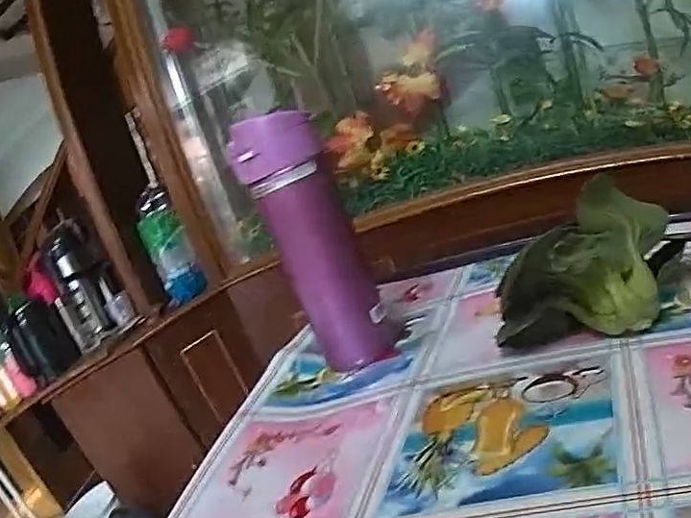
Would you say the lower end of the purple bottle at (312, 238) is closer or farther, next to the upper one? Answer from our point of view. farther
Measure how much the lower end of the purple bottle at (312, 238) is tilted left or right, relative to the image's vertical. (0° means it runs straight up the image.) right by 22 deg
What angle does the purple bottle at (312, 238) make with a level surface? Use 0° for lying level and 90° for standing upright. 90 deg
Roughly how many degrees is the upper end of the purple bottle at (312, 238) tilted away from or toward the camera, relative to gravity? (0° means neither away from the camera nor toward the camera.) 0 deg
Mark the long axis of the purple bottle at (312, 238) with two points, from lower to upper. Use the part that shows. (366, 368) and (263, 109)
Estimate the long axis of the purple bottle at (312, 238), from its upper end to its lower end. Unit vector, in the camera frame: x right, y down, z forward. (0.38, 0.91, 0.19)
